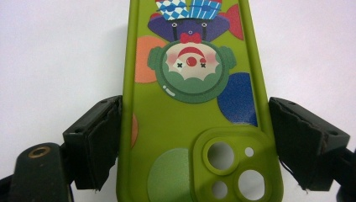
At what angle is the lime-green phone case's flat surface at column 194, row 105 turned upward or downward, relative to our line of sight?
18° upward
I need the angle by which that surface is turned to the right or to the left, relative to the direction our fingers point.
1° to the right
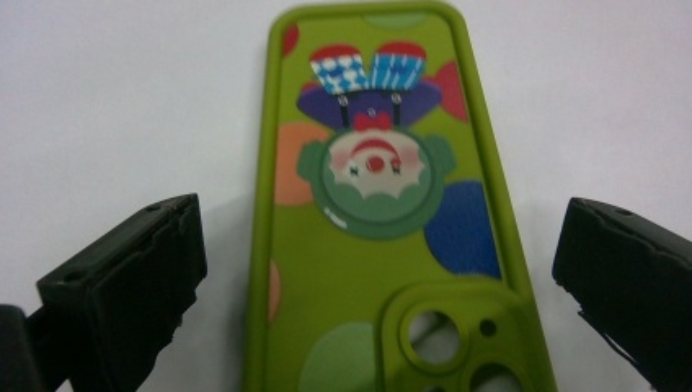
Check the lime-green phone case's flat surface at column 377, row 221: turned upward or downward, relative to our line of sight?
upward
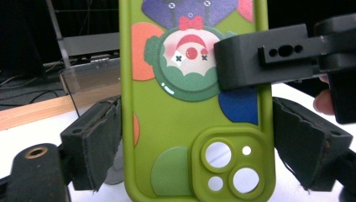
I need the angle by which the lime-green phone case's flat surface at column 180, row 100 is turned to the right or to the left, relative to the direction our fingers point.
1° to the left
